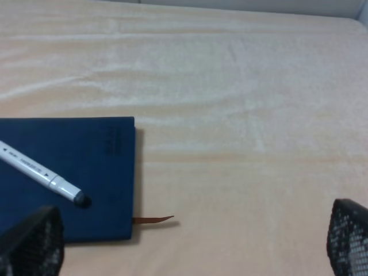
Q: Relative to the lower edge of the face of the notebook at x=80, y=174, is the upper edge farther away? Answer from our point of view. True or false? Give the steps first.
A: Normal (right, down, forward): (0.06, -0.60, -0.80)
Result: true
